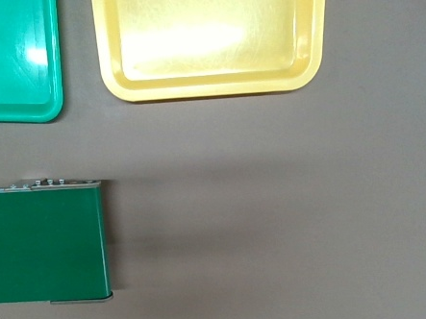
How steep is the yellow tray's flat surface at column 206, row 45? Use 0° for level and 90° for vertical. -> 0 degrees
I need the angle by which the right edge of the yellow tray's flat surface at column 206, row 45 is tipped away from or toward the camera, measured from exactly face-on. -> 5 degrees away from the camera
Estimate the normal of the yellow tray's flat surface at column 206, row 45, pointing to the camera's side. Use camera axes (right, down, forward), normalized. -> [0.11, 0.15, -0.98]
